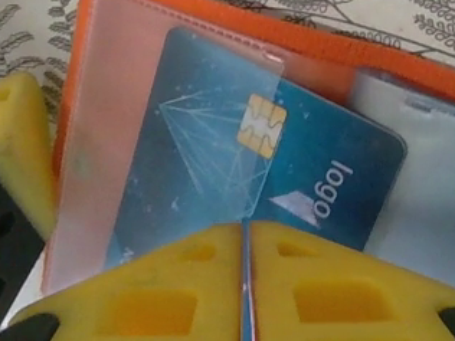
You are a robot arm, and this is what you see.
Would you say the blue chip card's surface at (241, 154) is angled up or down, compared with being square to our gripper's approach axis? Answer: Up
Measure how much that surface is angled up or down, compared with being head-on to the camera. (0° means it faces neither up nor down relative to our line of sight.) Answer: Down by 16 degrees
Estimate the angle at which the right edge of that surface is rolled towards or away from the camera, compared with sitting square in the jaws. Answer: Towards by 33 degrees
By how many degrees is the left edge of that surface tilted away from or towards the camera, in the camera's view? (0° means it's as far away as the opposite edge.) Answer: Away by 33 degrees
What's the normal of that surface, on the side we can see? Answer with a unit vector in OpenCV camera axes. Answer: (-0.55, 0.26, -0.79)
